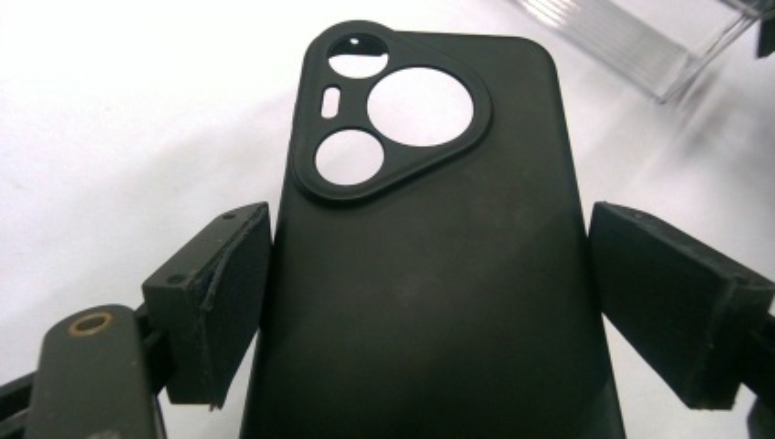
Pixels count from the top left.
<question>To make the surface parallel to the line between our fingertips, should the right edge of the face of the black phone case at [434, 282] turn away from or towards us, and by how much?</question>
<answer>Turn it away from us by 2 deg</answer>
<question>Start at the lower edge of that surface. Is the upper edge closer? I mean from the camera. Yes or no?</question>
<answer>No</answer>
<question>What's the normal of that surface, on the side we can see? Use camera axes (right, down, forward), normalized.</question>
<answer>x=-0.03, y=-0.35, z=-0.94</answer>
